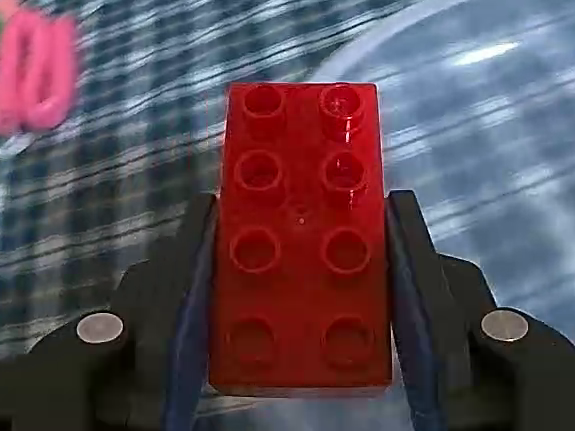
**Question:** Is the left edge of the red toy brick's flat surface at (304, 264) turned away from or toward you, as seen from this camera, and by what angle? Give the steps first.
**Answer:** Normal (right, down, forward): (-0.04, -0.36, -0.93)
Result: away from me by 1 degree

